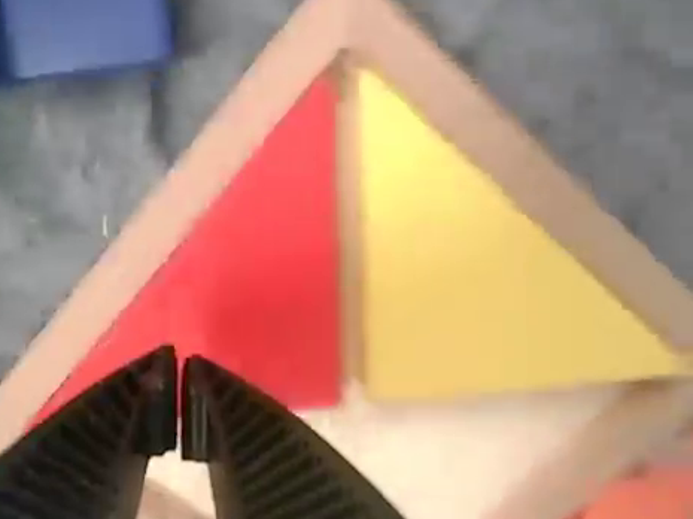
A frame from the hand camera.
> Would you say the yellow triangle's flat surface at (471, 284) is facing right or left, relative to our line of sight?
right
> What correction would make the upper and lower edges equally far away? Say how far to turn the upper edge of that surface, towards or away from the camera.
turn it away from the camera by 19°
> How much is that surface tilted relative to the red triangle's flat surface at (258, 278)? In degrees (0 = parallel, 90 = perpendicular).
4°
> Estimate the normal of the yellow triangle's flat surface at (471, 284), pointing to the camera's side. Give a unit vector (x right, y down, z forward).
[0.13, 0.28, -0.95]
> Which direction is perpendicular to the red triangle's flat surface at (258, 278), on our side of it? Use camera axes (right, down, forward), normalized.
[0.19, 0.27, -0.94]
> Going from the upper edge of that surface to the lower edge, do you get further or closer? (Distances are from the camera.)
further
